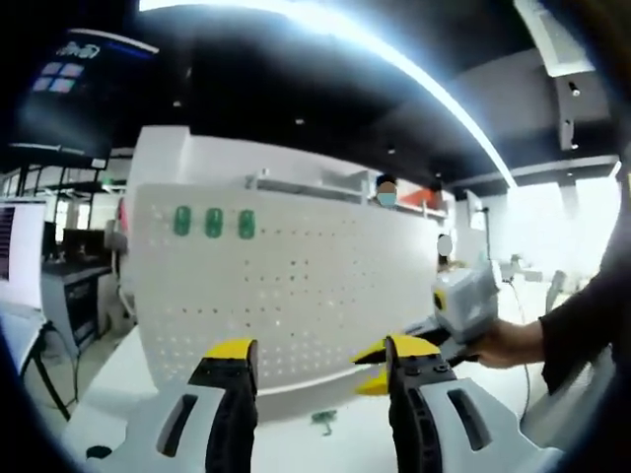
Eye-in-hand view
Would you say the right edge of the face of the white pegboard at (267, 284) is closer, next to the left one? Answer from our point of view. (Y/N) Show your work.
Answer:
Normal (right, down, forward): (0.45, -0.03, -0.89)
Result: N
